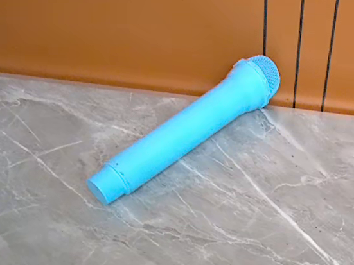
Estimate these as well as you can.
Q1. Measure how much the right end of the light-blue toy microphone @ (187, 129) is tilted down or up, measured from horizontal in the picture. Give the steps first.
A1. Ends: right (275, 65); left (95, 196)
Result: 36° up

